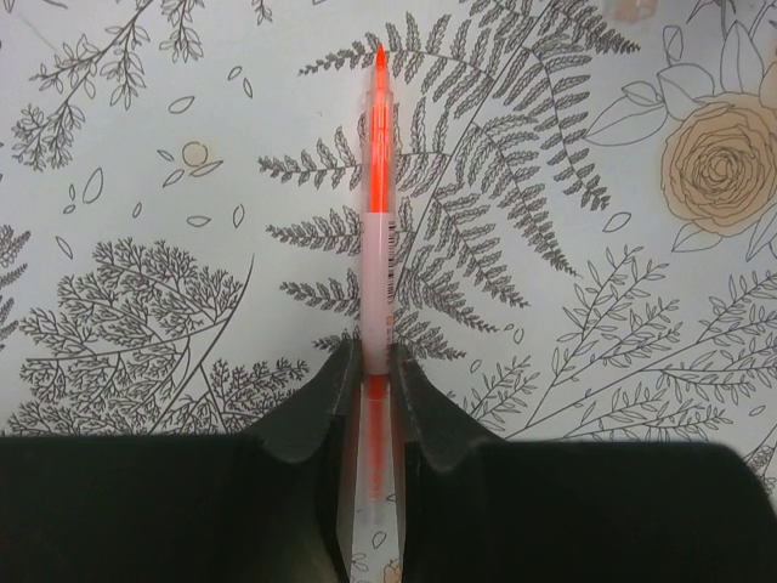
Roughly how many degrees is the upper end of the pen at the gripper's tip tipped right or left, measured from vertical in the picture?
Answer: 1 degree right
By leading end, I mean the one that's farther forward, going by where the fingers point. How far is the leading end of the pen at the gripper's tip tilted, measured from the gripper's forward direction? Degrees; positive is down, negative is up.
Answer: -51
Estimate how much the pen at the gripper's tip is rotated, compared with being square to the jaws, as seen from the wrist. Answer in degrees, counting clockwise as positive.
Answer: 1
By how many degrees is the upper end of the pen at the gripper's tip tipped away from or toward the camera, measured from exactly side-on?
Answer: 11 degrees toward
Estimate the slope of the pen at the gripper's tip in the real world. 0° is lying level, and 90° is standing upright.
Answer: 0 degrees
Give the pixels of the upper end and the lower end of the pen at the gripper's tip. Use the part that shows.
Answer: (380, 45) and (375, 499)
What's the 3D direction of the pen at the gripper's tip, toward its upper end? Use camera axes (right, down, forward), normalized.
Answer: (0.01, -0.98, -0.19)
